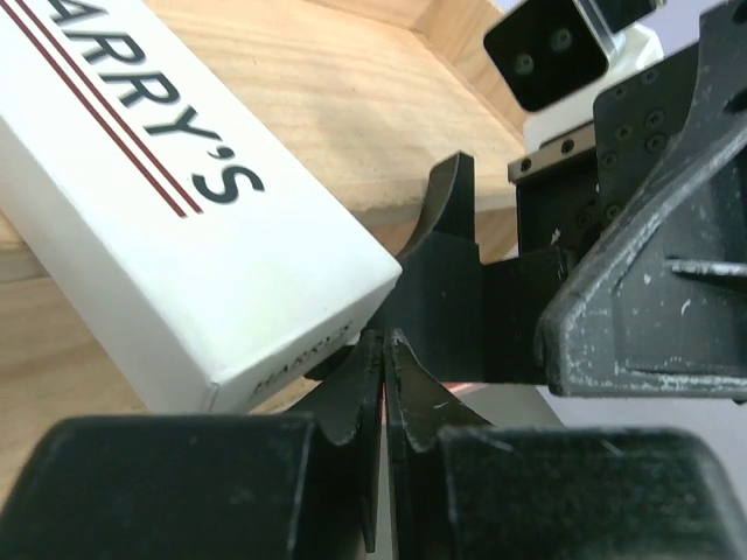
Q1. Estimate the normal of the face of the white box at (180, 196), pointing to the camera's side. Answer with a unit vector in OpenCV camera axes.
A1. (0.44, -0.57, -0.69)

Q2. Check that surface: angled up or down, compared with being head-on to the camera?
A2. Up.

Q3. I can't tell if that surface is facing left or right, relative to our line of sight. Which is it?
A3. Right.

